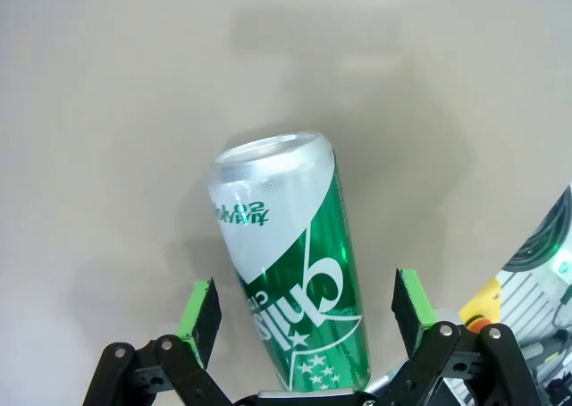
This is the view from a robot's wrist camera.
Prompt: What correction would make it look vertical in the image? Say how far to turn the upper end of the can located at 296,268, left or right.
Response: Turn it 14° right

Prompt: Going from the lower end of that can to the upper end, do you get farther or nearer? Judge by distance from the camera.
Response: Nearer

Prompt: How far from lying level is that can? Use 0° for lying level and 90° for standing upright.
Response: 2°

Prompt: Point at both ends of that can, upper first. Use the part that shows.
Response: 265,138 and 328,398

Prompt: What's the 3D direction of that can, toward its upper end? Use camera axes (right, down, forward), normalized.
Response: x=-0.22, y=-0.94, z=-0.28

